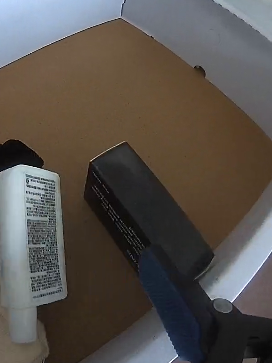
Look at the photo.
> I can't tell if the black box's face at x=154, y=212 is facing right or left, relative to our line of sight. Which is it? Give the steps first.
Normal (right, down, forward): x=0.19, y=-0.40, z=-0.90
Result: right
